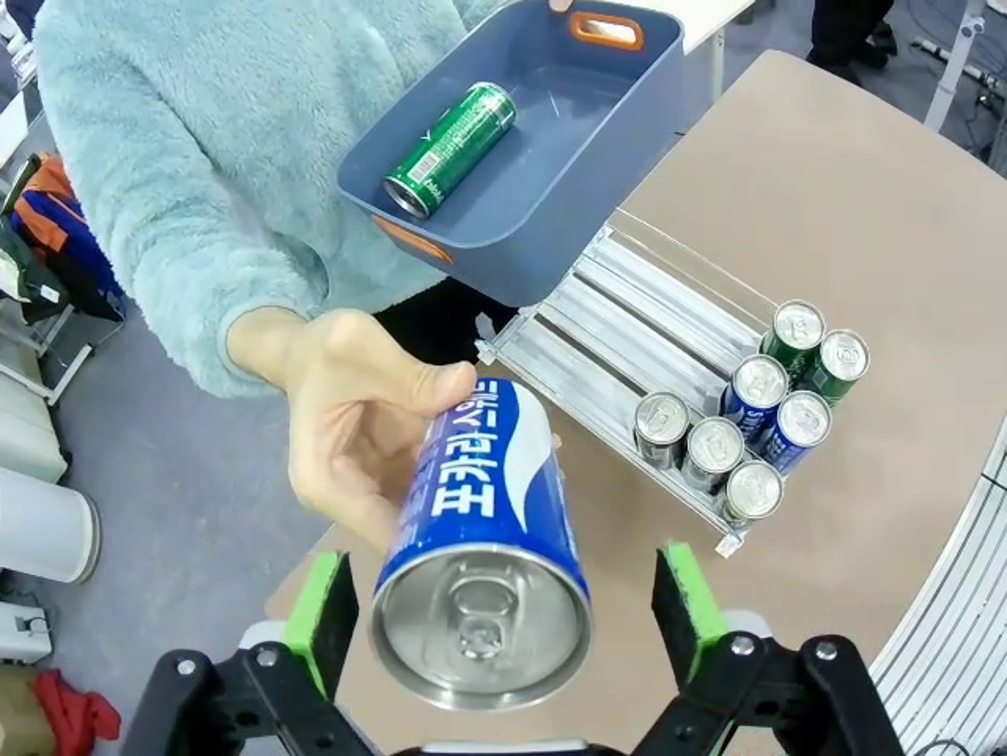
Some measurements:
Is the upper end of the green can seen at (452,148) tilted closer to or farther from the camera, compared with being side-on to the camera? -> farther from the camera
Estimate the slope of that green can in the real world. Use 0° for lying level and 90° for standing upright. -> 2°
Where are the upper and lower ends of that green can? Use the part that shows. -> (505,91) and (399,206)
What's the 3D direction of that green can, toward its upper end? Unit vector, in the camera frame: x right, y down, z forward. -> x=0.60, y=-0.79, z=0.13
